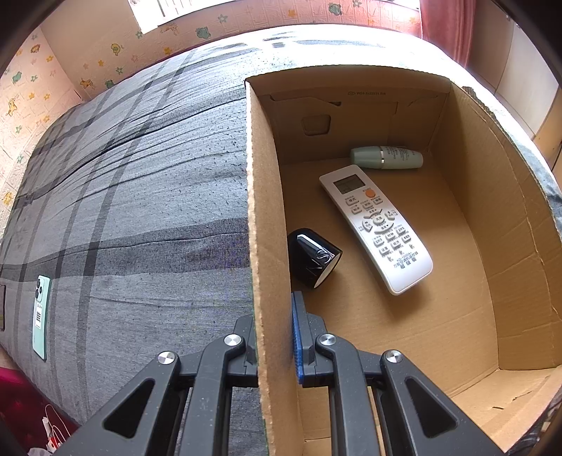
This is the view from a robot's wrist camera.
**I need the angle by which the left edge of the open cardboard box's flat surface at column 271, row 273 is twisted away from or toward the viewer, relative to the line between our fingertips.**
toward by 67 degrees

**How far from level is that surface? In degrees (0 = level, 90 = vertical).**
77 degrees

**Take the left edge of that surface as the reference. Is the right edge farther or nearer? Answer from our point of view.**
farther

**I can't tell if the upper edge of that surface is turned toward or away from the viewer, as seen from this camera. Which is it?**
away

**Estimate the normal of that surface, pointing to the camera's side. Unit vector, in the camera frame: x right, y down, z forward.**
(0.93, -0.24, -0.27)

